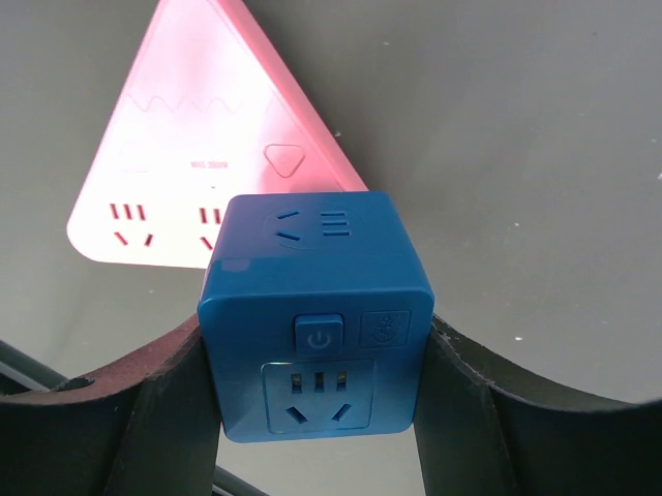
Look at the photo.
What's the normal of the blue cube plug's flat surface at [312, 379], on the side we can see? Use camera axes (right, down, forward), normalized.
(0.07, 0.49, -0.87)
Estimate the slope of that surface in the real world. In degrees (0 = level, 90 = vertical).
13°
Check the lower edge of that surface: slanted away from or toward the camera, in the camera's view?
away
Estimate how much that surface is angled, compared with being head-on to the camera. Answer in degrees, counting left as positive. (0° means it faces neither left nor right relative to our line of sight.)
-3
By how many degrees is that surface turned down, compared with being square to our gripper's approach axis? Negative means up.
-20
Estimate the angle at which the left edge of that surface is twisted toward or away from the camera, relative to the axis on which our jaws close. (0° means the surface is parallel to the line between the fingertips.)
toward by 3°
